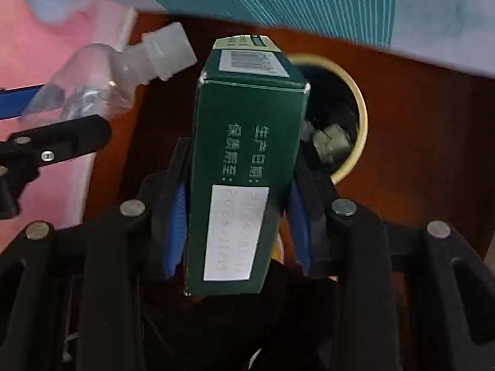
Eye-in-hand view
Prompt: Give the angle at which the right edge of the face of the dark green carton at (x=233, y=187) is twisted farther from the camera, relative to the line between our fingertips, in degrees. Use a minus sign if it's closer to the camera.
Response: 3

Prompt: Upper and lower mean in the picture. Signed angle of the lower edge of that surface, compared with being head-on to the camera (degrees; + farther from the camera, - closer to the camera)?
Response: 35

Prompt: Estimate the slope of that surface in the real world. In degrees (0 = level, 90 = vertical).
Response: 40 degrees.

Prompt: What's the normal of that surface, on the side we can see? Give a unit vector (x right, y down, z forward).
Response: (0.08, 0.57, -0.82)

